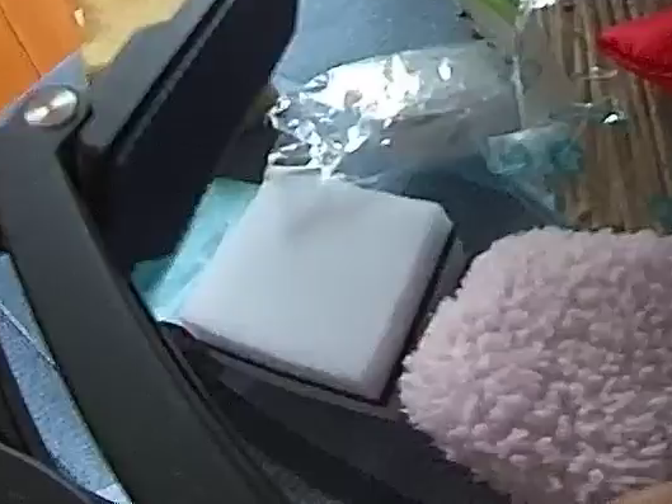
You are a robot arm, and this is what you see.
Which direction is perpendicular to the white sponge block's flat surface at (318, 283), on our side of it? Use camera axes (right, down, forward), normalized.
[-0.33, -0.53, -0.78]
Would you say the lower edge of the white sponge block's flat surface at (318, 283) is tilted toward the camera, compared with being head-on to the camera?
Yes
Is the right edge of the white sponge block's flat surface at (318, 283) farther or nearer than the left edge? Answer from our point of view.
Nearer
